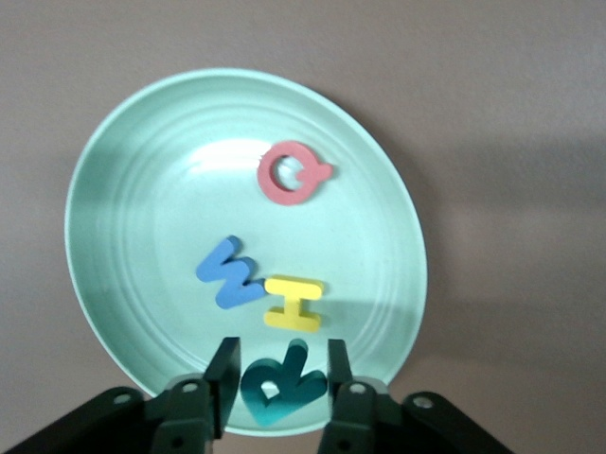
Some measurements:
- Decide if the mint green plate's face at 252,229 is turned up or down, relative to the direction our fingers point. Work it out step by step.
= Normal (right, down, forward): (-0.24, 0.24, -0.94)
Fingers: (0.01, -0.08, 1.00)
Result: Down.
